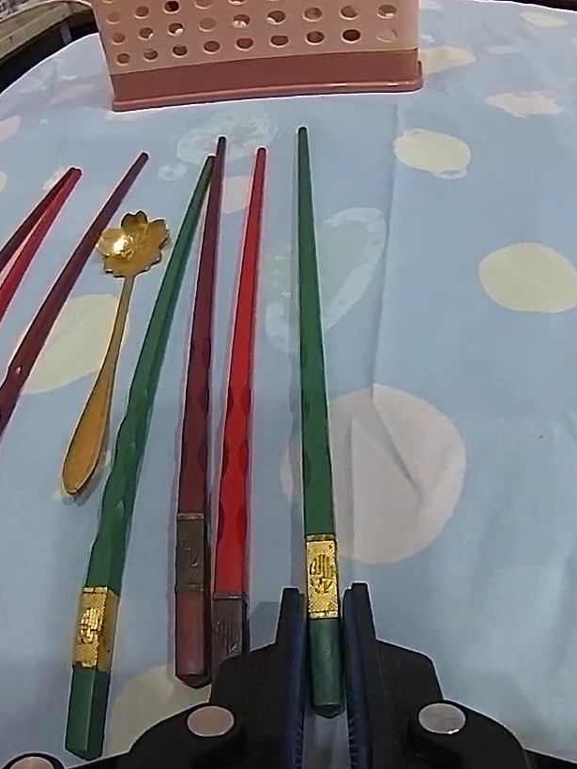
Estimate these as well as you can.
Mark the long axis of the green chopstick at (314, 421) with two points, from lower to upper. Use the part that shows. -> (329, 717) and (302, 127)
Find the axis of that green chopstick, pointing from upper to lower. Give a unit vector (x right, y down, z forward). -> (0.01, 0.75, -0.66)
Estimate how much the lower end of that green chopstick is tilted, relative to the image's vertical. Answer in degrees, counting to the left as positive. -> -3
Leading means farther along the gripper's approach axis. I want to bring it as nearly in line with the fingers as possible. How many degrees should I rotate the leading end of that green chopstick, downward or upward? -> turn it down by 42°
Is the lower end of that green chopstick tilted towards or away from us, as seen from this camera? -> towards
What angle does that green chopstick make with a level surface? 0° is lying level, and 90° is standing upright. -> 1°
